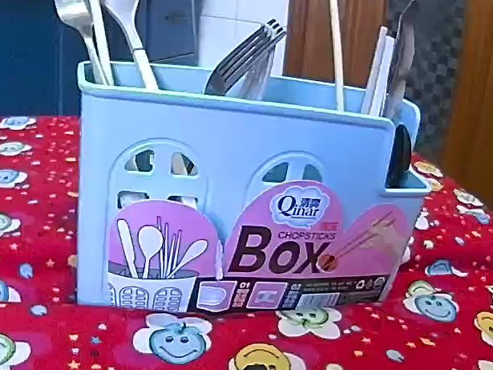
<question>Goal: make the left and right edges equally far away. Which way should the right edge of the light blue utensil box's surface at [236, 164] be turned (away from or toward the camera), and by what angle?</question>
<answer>Turn it toward the camera by 14°</answer>
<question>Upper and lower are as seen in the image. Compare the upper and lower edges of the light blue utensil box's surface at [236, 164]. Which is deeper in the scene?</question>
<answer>The lower edge</answer>
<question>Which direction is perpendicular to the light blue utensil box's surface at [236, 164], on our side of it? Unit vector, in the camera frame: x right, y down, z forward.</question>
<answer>[0.24, 0.38, -0.89]</answer>
